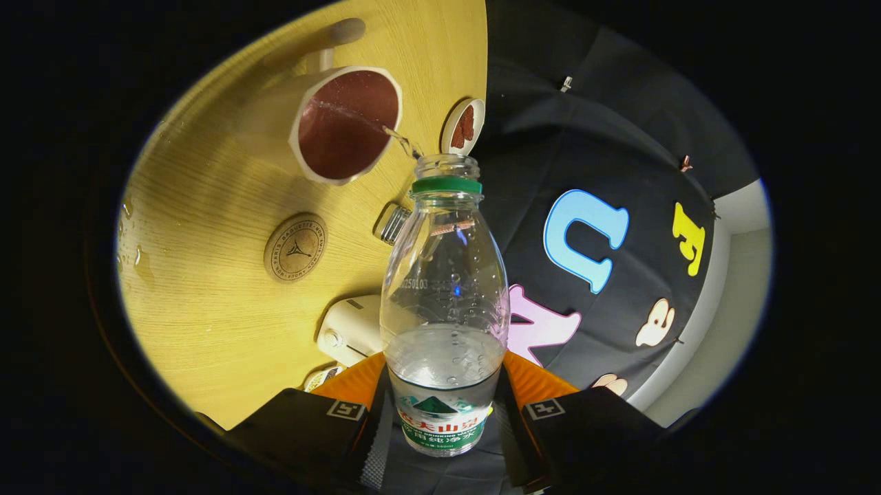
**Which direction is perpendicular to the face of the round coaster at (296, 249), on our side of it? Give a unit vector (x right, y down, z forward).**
(0.93, 0.28, -0.26)

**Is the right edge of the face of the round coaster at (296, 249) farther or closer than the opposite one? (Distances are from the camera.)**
Farther

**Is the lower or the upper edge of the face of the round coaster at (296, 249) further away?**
Lower

